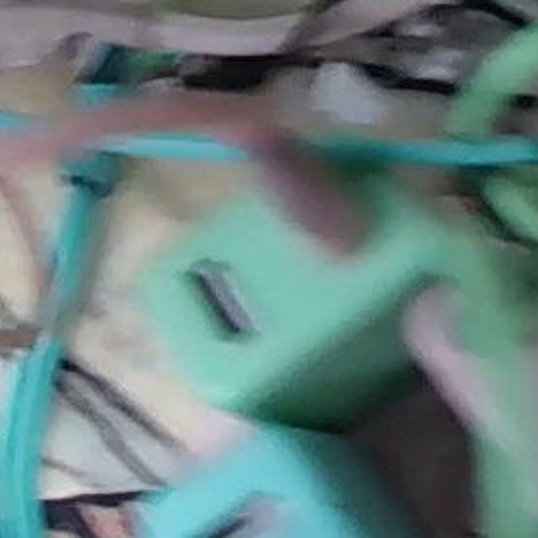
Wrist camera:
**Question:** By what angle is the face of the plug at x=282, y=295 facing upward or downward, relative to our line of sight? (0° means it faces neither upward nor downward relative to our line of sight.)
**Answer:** 11° upward

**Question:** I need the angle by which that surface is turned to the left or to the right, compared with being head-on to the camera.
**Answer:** 20° to the left

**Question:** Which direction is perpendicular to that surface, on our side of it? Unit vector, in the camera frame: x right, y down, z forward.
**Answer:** x=-0.34, y=-0.20, z=-0.92

